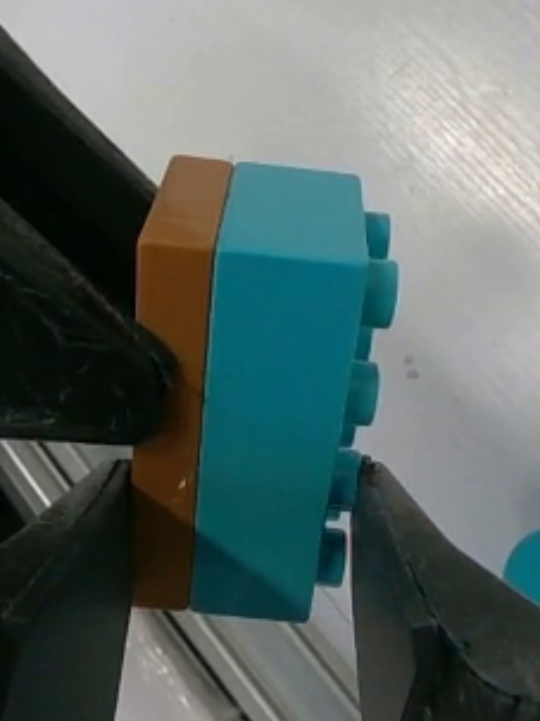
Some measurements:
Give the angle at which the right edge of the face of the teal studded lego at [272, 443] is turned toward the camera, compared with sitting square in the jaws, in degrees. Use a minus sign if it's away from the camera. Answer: 1
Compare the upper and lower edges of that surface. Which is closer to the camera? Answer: Upper.
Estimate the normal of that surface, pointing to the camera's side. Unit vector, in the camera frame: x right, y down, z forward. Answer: (-0.03, 0.46, -0.89)
